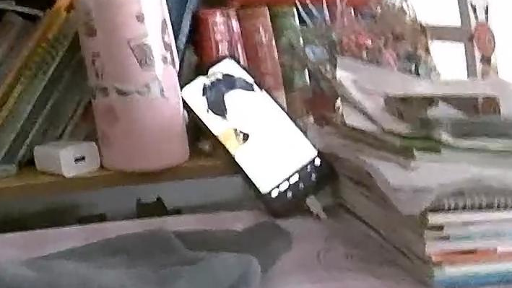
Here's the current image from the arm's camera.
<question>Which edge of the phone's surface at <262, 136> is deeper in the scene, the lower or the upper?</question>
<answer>Upper.</answer>
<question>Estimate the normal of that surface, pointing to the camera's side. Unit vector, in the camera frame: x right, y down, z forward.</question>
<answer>x=-0.05, y=-0.46, z=-0.89</answer>
